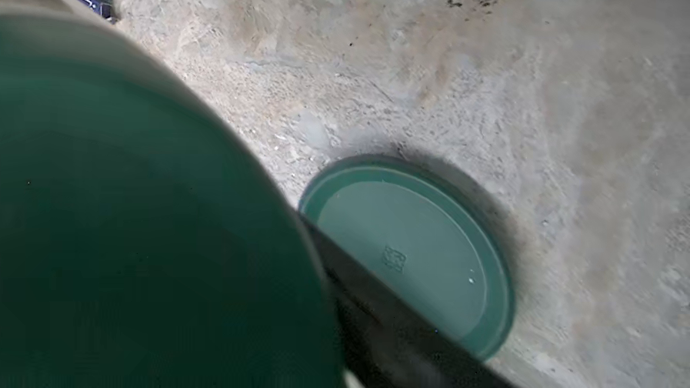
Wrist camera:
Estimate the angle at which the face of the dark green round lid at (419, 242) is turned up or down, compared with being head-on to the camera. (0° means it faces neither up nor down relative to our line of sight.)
Down by 13 degrees.

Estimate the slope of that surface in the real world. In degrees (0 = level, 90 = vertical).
5 degrees.

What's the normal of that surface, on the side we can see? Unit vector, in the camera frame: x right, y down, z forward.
x=-0.11, y=0.18, z=-0.98

